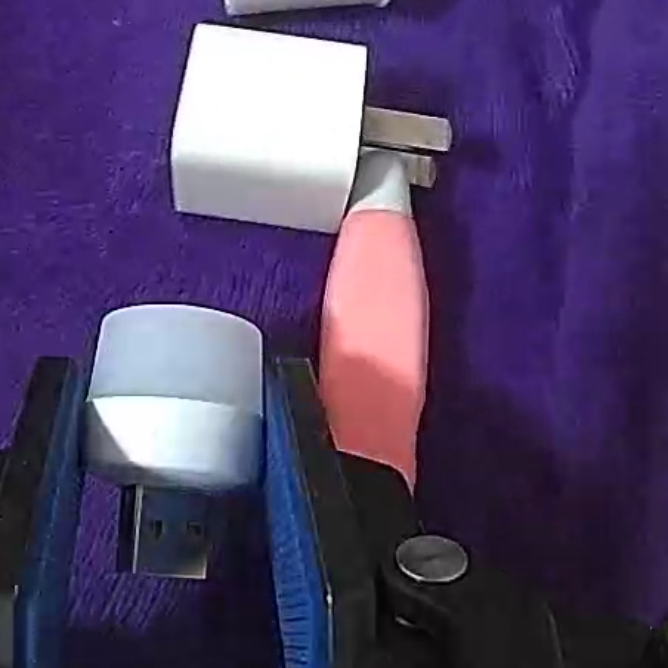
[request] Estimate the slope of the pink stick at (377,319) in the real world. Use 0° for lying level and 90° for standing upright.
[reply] 2°
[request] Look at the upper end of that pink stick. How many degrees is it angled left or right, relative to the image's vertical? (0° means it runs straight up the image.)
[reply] 2° right
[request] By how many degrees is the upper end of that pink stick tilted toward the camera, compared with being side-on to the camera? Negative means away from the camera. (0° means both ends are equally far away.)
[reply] -18
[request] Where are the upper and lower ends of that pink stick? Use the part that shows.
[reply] (379,154) and (370,483)
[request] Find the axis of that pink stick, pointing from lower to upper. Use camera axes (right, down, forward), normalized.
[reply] [0.04, -0.96, 0.28]
